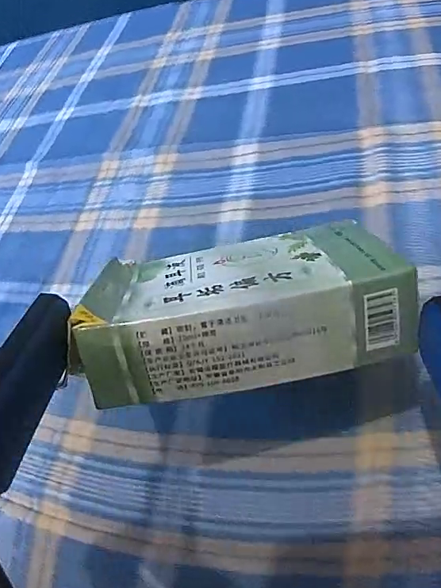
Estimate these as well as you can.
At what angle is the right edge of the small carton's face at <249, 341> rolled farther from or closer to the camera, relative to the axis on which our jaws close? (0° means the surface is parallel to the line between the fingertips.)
Farther from the camera by 5 degrees.
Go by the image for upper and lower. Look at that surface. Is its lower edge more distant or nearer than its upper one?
More distant.
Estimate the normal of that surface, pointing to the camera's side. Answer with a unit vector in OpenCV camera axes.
[0.03, 0.29, -0.96]
